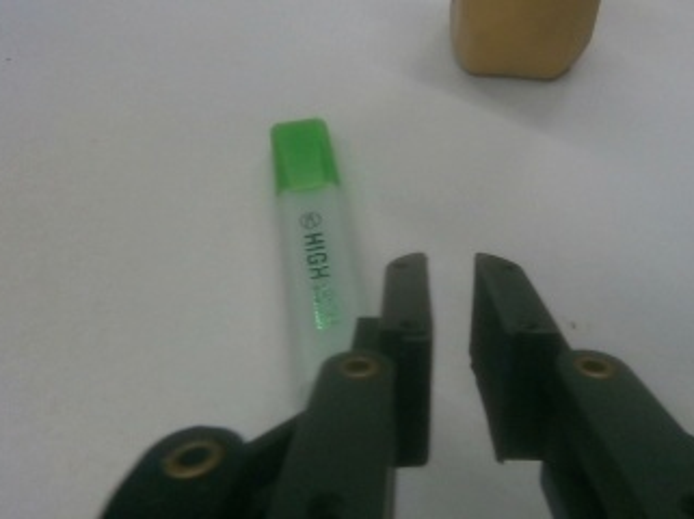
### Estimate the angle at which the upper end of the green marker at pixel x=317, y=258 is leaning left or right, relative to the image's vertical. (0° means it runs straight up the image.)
Left by 6 deg.

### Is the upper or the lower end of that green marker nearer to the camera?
Lower.

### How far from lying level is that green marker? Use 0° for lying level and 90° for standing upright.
3 deg.

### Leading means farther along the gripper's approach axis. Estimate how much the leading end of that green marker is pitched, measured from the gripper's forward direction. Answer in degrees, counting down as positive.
-40

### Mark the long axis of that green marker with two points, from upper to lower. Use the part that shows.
x=302, y=121 and x=332, y=394

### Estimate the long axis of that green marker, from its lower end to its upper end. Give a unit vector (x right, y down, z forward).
(-0.12, -0.83, 0.54)

